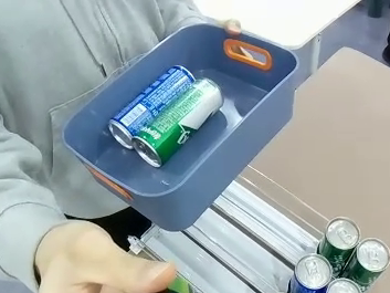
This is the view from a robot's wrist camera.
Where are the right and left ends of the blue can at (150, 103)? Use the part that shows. (189, 70) and (113, 137)
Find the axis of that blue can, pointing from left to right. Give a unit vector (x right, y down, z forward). x=0.64, y=-0.64, z=0.42
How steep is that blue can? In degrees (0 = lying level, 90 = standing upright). 0°
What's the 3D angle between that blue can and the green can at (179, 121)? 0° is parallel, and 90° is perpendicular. 2°
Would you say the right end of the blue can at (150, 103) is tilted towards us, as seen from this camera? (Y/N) N
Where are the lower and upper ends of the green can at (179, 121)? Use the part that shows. (143, 158) and (216, 84)
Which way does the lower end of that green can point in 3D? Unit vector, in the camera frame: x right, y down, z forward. x=-0.62, y=0.67, z=-0.41
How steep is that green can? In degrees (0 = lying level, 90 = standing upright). 2°
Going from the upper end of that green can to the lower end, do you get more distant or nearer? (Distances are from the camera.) nearer
